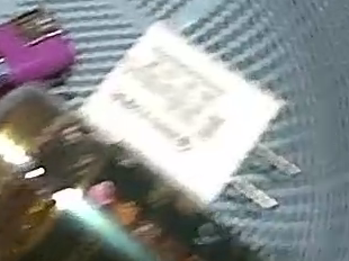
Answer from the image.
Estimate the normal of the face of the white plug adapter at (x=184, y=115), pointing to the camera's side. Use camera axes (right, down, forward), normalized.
(0.06, -0.31, -0.95)
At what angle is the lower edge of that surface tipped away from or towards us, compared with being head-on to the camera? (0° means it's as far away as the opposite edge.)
Towards us by 19°.
